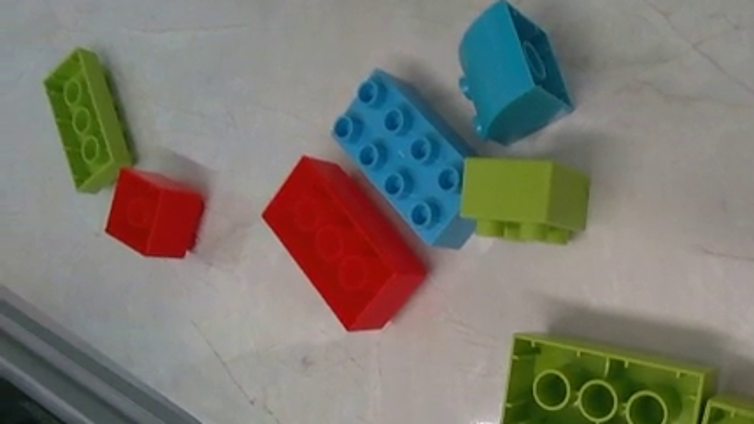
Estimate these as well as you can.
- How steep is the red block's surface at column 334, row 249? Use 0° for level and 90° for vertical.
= 3°
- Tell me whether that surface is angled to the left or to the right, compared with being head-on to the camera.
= left
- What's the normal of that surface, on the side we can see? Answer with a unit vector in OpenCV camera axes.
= [-0.59, -0.12, -0.80]
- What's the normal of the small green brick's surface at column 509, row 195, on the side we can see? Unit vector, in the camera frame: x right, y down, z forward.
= [-0.63, -0.09, -0.77]
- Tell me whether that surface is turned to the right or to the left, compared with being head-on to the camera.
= left
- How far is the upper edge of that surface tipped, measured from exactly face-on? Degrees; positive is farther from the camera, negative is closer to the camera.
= 8
